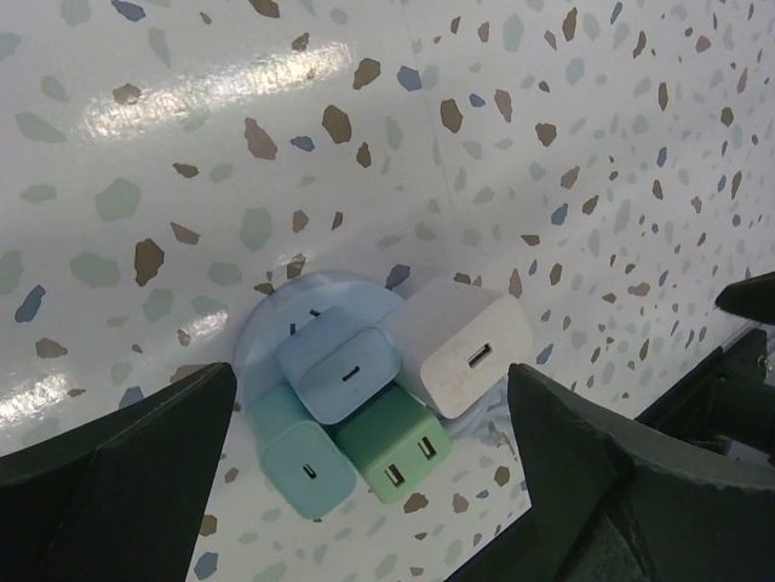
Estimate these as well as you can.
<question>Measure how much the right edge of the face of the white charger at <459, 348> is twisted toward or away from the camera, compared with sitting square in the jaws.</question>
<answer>away by 25°</answer>
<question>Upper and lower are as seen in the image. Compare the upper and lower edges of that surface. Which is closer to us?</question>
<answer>upper</answer>
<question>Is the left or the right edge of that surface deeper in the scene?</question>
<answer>right</answer>
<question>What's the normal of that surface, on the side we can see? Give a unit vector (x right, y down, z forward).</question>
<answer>(0.42, 0.13, -0.90)</answer>
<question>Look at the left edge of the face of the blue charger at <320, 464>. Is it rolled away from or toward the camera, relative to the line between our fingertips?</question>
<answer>toward</answer>
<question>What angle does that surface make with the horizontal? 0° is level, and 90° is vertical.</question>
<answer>8°</answer>
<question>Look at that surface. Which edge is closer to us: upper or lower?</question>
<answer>upper</answer>
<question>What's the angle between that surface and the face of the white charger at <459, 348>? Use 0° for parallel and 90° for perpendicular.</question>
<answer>4°</answer>
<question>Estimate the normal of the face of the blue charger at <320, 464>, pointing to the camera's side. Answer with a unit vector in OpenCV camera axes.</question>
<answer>(0.37, 0.16, -0.91)</answer>
